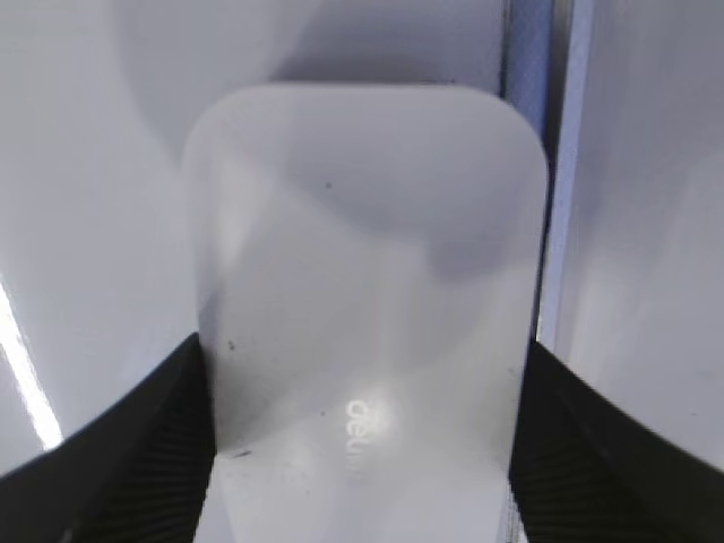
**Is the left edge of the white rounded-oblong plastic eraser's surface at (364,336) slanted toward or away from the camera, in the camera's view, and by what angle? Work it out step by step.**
Normal (right, down, forward): (-0.02, 0.37, -0.93)
Result: away by 1°

